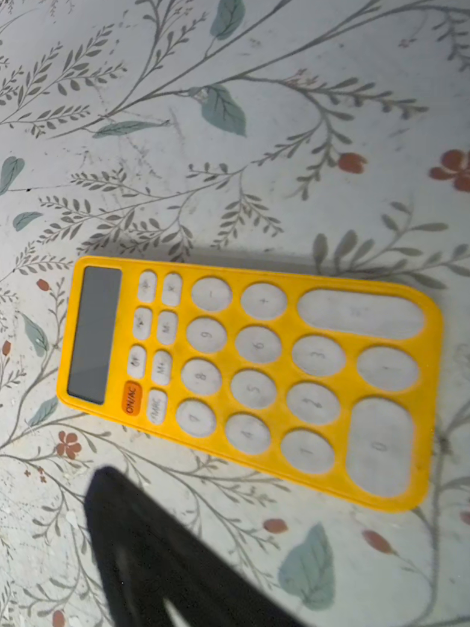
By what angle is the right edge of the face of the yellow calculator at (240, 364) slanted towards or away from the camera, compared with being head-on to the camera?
2 degrees towards.
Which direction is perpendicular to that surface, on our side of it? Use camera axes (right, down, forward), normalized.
[-0.03, -0.07, -1.00]
